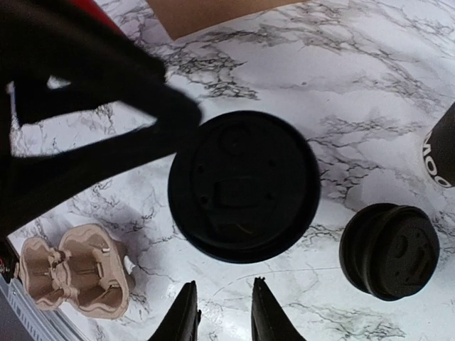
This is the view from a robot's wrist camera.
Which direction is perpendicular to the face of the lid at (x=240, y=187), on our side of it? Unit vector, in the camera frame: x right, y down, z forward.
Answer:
(-0.25, -0.24, -0.94)
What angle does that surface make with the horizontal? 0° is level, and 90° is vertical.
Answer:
0 degrees.
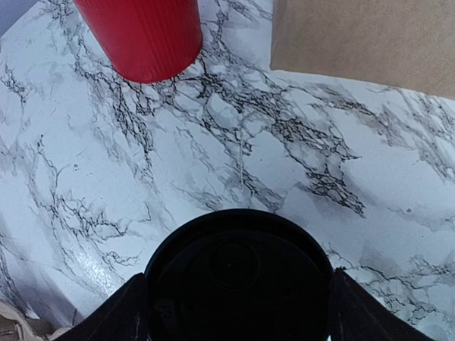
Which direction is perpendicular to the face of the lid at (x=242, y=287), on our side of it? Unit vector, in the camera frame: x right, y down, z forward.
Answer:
(-0.02, -0.25, -0.97)
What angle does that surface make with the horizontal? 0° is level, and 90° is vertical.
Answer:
2 degrees.
